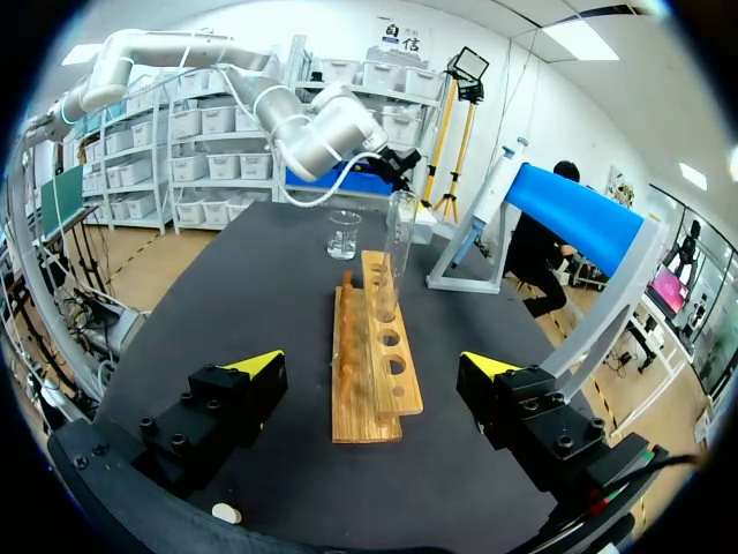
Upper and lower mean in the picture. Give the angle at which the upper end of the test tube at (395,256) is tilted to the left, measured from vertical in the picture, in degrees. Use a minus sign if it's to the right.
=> -11
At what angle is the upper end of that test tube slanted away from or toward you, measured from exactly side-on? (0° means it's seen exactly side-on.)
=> Toward me by 32°.
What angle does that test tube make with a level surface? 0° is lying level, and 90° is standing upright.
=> 88°.
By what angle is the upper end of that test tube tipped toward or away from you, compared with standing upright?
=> Toward me by 2°.
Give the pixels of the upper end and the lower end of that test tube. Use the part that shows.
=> (407,191) and (381,321)
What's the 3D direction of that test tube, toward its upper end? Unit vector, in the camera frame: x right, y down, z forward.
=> x=0.11, y=-0.81, z=-0.57
